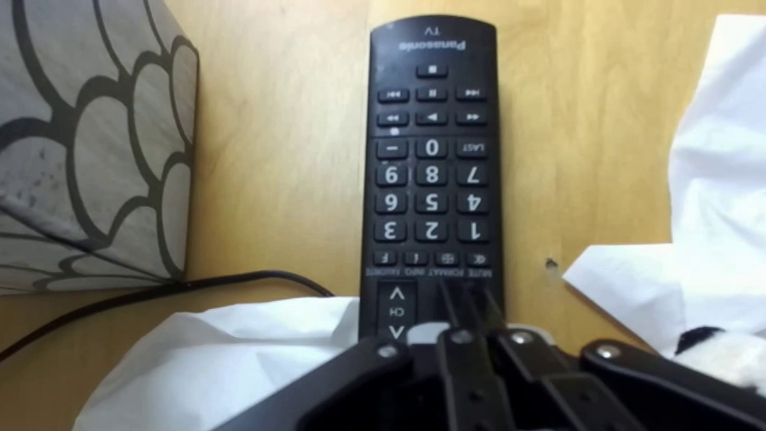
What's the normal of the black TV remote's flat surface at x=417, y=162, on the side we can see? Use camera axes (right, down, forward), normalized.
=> (-0.08, -0.33, -0.94)
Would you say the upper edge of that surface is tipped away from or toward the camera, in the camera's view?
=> Away
